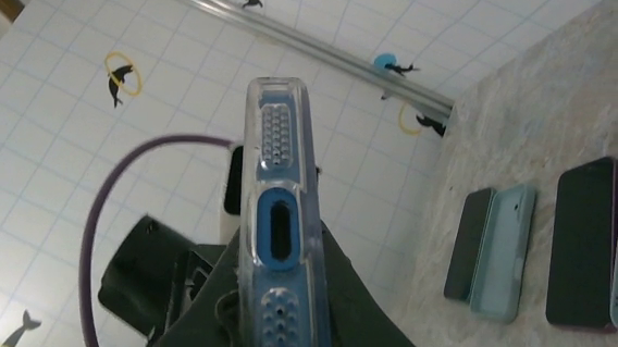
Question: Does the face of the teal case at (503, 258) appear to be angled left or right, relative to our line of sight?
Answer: left

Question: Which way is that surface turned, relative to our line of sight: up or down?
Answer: up

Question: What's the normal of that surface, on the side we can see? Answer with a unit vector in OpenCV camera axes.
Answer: x=-0.91, y=-0.40, z=-0.04

